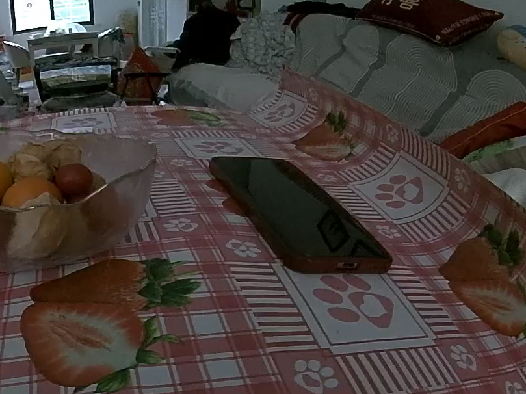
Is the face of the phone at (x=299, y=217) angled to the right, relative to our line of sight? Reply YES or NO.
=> YES
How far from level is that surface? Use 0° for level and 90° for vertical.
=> 2 deg
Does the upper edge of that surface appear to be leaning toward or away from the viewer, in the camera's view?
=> away from the viewer
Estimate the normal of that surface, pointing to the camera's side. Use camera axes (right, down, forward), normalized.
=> x=0.16, y=-0.90, z=-0.40
